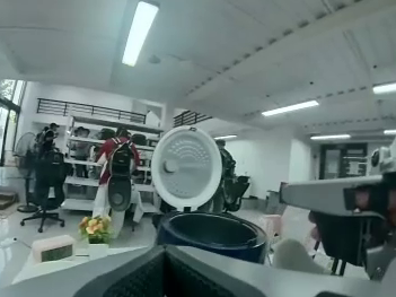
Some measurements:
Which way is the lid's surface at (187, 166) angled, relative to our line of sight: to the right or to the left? Right
